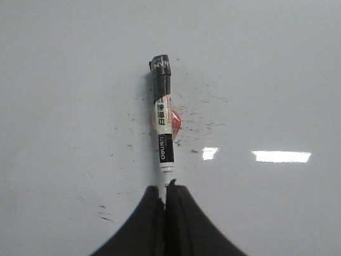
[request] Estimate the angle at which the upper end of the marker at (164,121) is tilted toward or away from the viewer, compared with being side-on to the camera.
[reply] 9 degrees away.
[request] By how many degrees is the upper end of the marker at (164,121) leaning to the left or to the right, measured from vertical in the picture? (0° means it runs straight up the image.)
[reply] 4 degrees left.
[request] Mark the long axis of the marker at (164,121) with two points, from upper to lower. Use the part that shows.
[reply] (159,54) and (168,186)
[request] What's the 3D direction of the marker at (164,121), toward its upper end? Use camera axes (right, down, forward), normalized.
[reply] x=-0.06, y=-0.99, z=0.13
